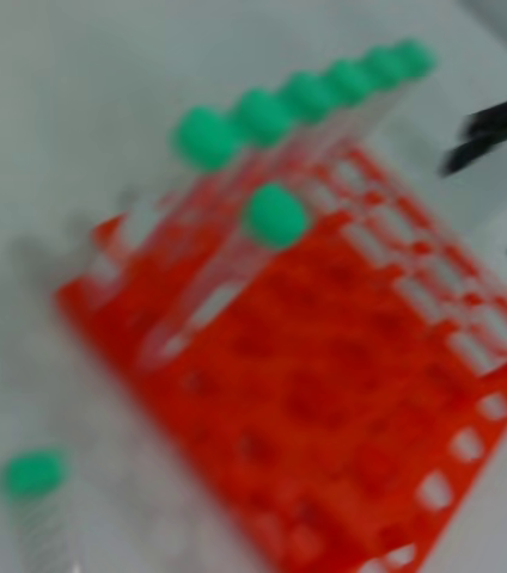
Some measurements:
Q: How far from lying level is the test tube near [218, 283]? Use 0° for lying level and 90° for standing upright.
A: 88°.
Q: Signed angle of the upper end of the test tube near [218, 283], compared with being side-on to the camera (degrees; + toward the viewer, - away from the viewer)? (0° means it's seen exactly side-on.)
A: 44
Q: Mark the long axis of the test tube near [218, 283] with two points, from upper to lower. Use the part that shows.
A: [295, 196] and [142, 368]
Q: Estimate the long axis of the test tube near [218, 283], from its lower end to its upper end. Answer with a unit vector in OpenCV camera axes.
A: [0.52, -0.55, -0.66]
